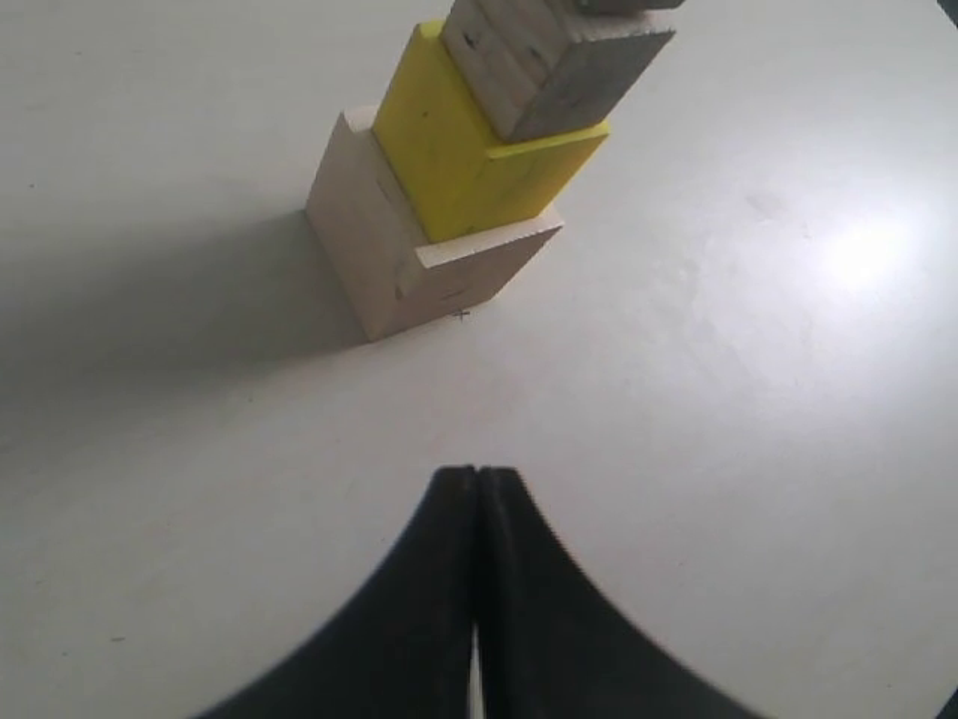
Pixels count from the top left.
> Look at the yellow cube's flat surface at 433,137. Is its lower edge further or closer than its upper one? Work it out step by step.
Normal (right, down, forward): x=-0.78, y=0.31, z=-0.55
Result: Further.
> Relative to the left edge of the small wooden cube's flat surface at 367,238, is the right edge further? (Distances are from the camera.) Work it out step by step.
Normal (right, down, forward): x=-0.79, y=0.32, z=-0.53
Result: No.
